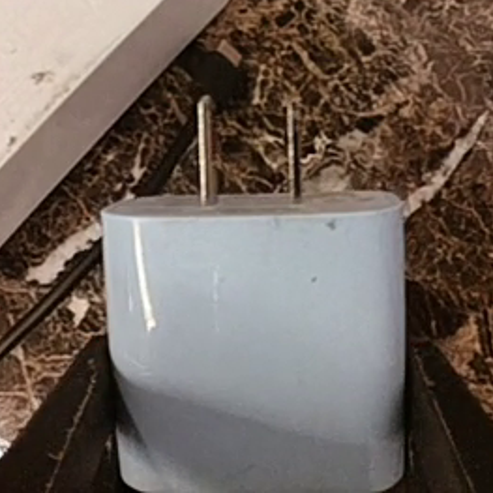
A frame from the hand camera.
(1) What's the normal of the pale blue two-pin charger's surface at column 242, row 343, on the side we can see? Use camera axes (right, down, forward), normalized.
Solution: (-0.02, 0.14, -0.99)
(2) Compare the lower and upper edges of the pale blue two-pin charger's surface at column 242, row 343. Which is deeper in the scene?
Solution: Lower
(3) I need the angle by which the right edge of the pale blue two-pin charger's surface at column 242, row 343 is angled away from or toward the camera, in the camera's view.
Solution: 2° toward
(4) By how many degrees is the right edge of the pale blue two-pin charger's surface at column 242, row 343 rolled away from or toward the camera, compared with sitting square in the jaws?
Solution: 0°
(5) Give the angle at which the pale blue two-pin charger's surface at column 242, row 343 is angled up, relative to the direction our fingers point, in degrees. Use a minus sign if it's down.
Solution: 35
